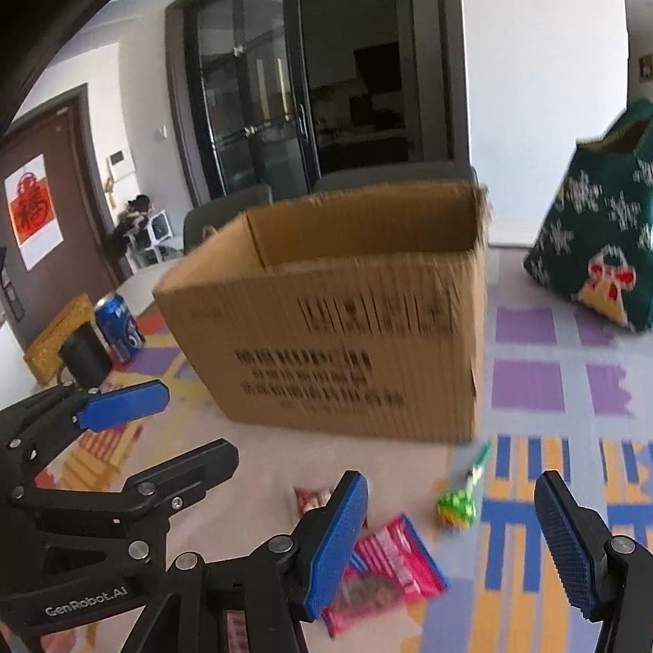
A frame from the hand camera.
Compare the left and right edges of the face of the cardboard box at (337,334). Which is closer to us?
The right edge
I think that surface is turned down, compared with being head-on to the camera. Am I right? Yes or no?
Yes
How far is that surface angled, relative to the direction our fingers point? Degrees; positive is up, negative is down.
-33
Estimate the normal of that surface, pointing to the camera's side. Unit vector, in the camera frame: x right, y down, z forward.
[-0.36, 0.62, -0.69]
